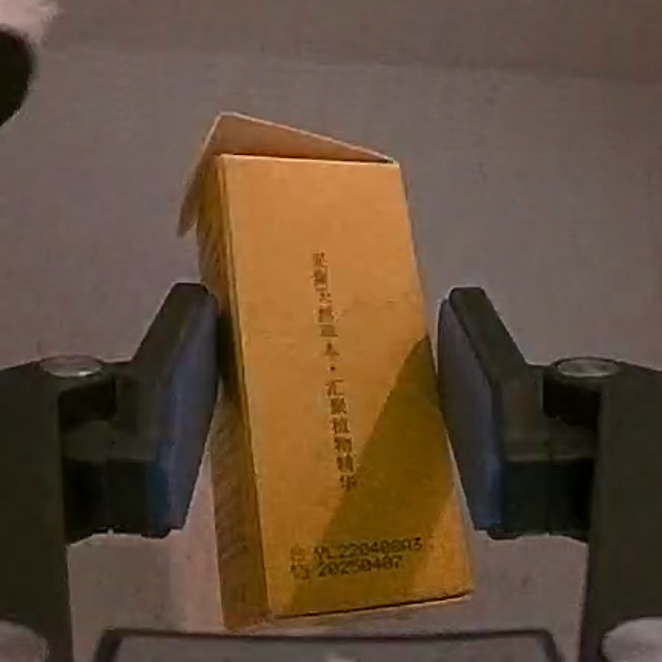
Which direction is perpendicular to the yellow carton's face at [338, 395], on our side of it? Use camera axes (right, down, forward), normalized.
[0.33, -0.42, -0.85]
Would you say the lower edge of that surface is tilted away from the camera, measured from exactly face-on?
no
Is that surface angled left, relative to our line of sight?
no
